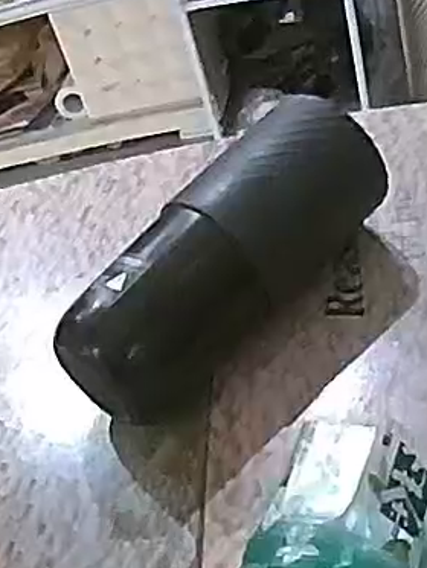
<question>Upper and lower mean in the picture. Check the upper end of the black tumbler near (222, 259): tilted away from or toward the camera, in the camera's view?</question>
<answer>away</answer>
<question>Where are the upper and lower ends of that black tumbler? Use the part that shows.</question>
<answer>(356, 122) and (94, 401)</answer>
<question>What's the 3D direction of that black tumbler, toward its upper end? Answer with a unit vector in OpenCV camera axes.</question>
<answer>x=0.63, y=-0.69, z=0.34</answer>
